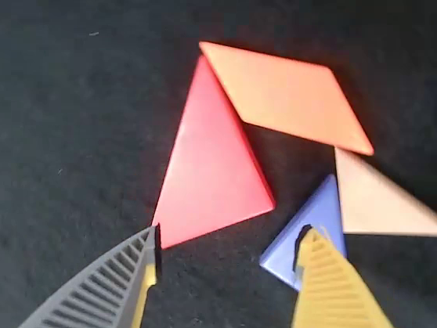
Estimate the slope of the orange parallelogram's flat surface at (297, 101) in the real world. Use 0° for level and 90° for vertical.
4 degrees
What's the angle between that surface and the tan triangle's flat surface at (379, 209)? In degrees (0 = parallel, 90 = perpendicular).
2 degrees
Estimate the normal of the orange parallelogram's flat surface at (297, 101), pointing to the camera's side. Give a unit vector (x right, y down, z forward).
x=-0.24, y=0.26, z=-0.94
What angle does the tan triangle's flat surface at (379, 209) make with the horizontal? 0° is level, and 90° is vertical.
6 degrees
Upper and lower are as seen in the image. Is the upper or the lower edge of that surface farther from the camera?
lower
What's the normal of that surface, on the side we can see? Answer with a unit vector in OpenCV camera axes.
x=-0.20, y=0.28, z=-0.94
